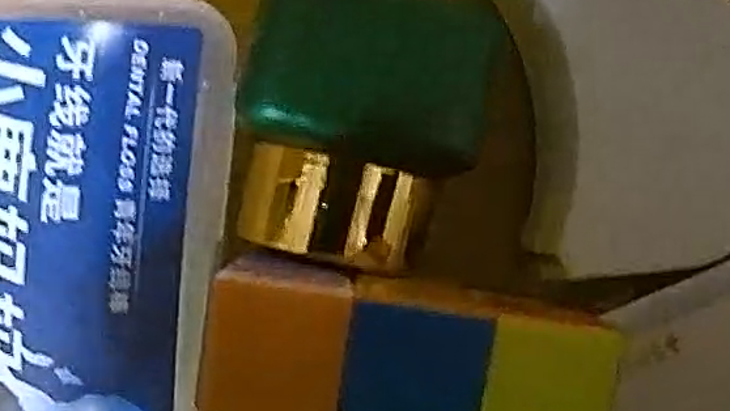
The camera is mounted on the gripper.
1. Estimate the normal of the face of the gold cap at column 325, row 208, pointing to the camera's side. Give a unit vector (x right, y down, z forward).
x=0.14, y=0.11, z=-0.98
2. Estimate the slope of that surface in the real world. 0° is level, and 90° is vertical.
8°
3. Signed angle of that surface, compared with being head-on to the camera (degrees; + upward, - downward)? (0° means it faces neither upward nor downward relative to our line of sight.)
-6
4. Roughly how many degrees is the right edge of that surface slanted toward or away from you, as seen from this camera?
away by 5°
